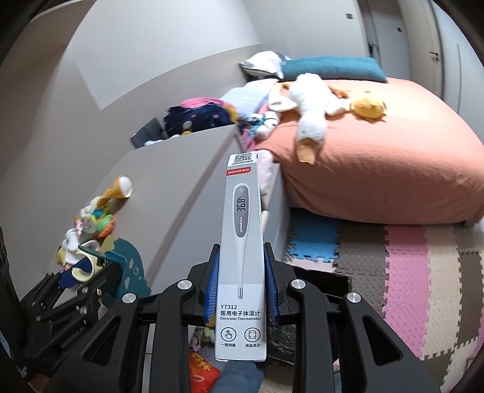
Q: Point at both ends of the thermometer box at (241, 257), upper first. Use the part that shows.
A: (242, 151) and (240, 361)
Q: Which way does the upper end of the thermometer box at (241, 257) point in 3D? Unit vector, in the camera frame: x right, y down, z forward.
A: (0.01, -0.76, 0.65)
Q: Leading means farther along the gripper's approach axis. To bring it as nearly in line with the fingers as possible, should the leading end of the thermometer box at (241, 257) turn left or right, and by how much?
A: Turn it left by 1°.
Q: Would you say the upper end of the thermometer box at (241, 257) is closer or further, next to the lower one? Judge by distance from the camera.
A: Further.
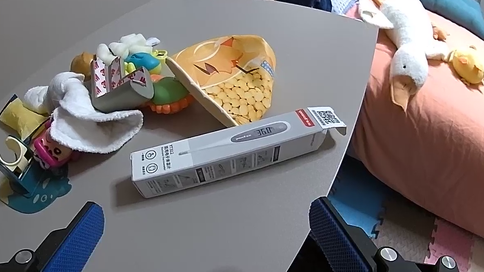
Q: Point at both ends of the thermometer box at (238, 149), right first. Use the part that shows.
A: (343, 117) and (131, 179)
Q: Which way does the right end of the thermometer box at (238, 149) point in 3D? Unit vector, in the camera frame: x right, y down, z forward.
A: (0.95, -0.27, 0.17)
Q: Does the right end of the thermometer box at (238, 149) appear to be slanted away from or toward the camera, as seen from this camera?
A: Away from the camera.
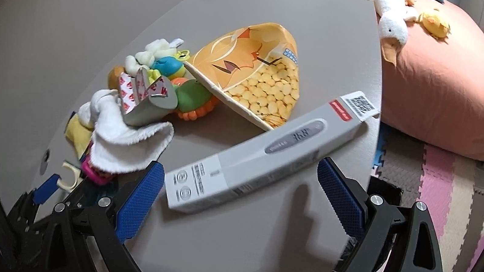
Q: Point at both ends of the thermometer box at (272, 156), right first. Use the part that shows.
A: (372, 100) and (165, 198)
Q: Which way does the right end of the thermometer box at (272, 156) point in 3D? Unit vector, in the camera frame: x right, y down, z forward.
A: (0.91, -0.41, -0.04)
